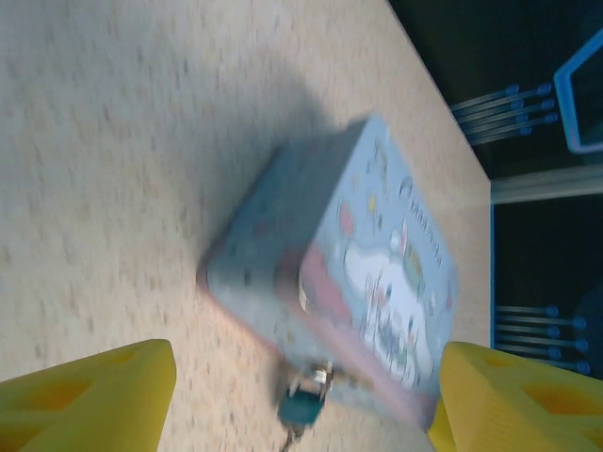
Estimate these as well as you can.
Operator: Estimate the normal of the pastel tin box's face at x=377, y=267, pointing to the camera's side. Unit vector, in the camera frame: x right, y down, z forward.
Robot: [0.76, -0.08, -0.64]
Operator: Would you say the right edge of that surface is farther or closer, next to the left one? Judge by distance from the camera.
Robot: farther
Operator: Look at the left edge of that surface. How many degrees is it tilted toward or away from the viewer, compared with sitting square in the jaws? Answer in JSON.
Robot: {"direction": "toward", "degrees": 51}
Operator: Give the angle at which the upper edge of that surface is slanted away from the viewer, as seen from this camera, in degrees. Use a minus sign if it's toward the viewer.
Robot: 2
